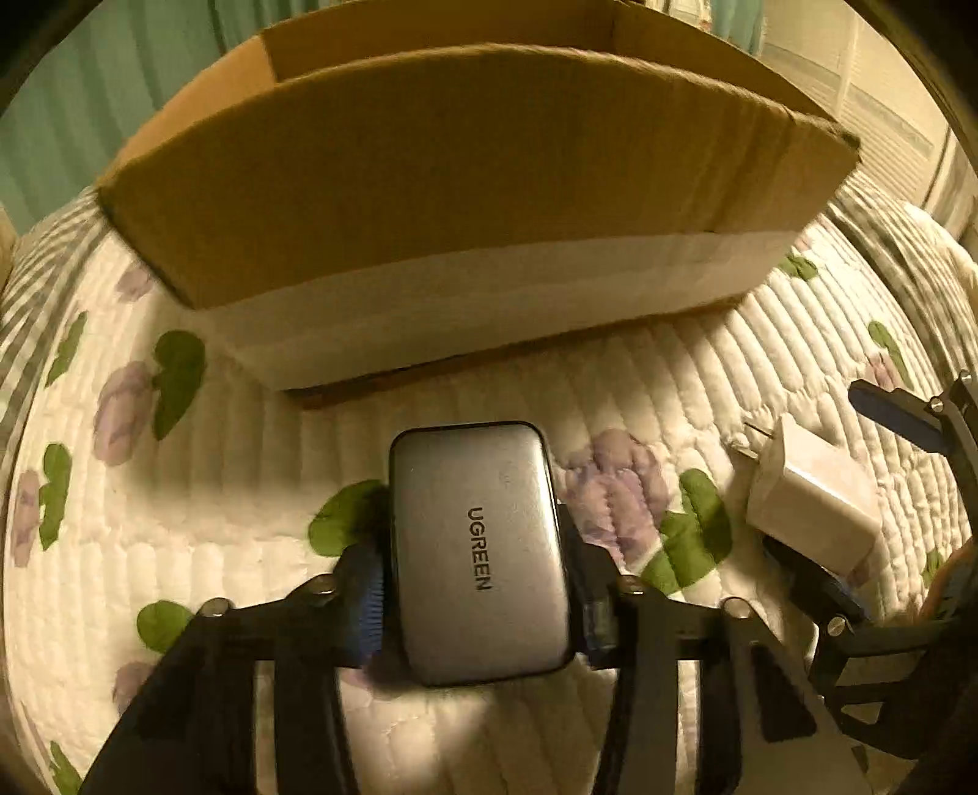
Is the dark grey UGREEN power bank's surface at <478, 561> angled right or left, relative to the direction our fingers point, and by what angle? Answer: 3° left
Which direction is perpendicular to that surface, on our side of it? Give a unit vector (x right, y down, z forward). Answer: [0.01, -0.54, -0.84]
